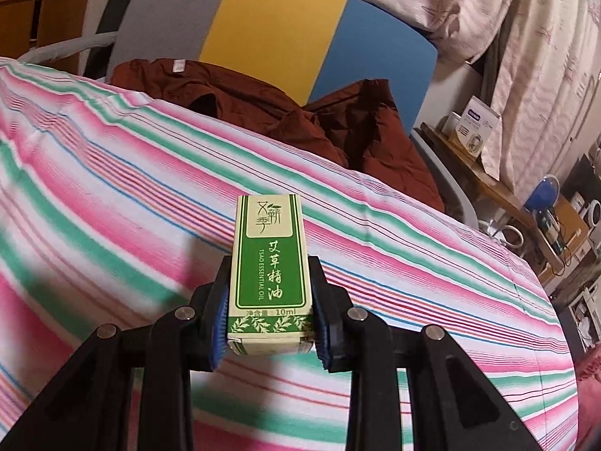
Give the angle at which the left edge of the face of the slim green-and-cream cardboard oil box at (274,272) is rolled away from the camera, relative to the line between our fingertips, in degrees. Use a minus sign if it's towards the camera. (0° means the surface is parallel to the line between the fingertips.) 2
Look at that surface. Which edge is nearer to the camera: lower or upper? The lower edge
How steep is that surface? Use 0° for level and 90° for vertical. 22°
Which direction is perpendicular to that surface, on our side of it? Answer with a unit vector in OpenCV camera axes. x=0.06, y=-0.64, z=-0.77
